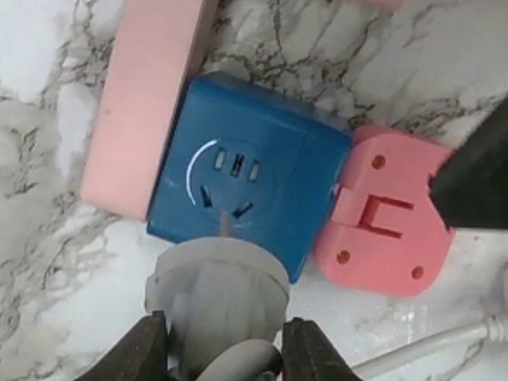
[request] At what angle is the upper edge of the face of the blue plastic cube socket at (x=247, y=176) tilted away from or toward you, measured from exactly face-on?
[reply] 11° toward
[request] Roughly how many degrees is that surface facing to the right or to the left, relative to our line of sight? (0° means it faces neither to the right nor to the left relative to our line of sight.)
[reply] 7° left
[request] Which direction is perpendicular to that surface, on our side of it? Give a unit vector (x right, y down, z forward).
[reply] [-0.11, 0.21, -0.97]
